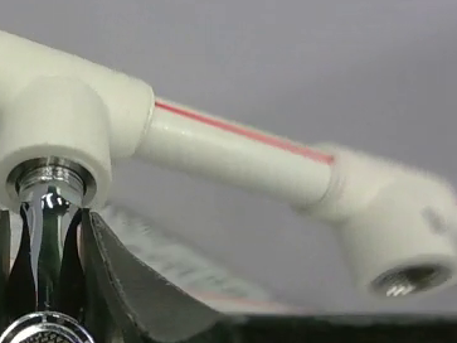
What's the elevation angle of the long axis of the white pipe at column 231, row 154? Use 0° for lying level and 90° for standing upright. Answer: 0 degrees.
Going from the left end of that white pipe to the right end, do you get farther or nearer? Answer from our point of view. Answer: Farther.
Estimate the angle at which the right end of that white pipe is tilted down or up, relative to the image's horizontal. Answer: 17 degrees down.
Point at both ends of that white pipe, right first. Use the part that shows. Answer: column 329, row 183 and column 144, row 128
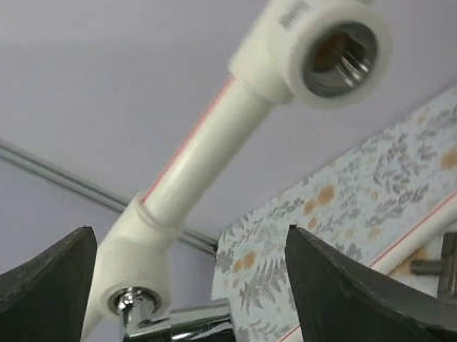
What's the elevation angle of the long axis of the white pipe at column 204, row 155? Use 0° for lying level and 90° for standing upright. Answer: 1 degree.
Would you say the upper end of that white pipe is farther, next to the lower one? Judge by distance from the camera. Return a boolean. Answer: False
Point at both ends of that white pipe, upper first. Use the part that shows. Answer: column 254, row 88 and column 157, row 221
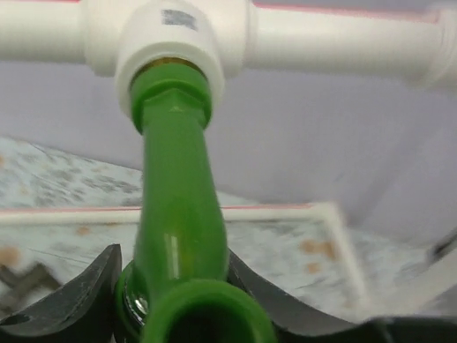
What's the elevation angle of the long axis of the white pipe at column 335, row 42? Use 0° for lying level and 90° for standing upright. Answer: 2 degrees.
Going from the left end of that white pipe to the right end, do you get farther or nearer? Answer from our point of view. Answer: Farther.
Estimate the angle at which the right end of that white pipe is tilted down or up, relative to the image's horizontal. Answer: 4 degrees down.
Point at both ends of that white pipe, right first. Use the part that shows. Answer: column 439, row 48 and column 248, row 35
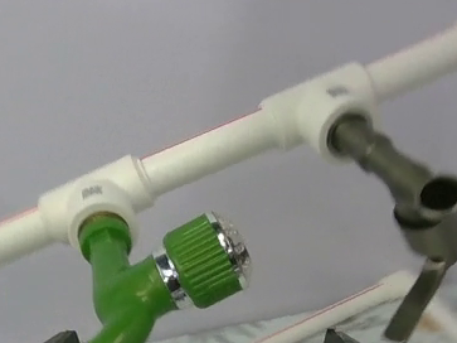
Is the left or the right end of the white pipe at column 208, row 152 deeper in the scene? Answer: The right end.
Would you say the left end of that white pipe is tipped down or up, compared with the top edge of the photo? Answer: Down.
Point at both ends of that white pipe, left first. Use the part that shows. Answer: column 145, row 180 and column 273, row 124
